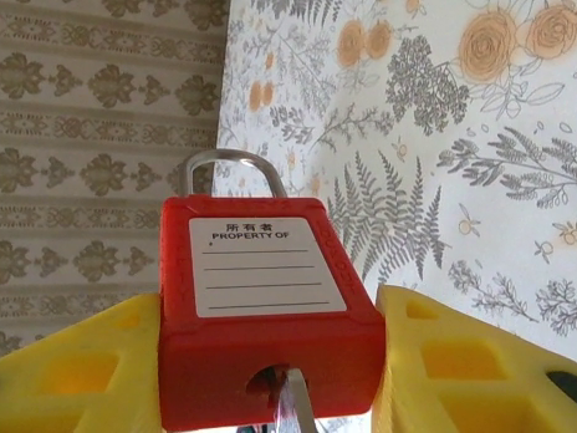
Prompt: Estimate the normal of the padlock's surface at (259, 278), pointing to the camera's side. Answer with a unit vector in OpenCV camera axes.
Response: x=0.10, y=-0.82, z=-0.57

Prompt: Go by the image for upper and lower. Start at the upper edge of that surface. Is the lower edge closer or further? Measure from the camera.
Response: closer

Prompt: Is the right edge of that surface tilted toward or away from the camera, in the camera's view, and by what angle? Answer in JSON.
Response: {"direction": "away", "degrees": 6}

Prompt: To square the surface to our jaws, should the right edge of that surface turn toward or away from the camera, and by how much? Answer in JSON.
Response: {"turn": "toward", "degrees": 5}

